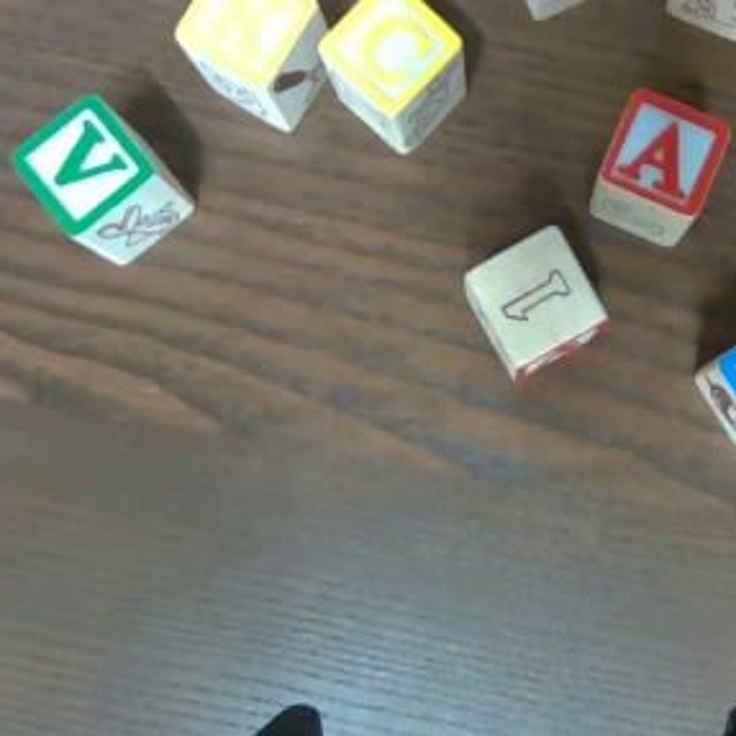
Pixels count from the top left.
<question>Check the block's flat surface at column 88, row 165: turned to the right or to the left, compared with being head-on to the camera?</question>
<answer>Left</answer>
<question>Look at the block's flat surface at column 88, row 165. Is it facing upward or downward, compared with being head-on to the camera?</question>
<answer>Up</answer>
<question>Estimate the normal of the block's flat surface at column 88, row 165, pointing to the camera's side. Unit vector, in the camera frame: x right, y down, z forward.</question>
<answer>x=-0.14, y=-0.13, z=-0.98</answer>
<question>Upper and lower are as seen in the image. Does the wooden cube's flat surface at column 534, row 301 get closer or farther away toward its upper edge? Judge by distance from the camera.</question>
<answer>Farther away</answer>
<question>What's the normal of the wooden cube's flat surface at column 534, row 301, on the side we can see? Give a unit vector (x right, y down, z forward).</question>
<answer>x=-0.20, y=-0.11, z=-0.97</answer>
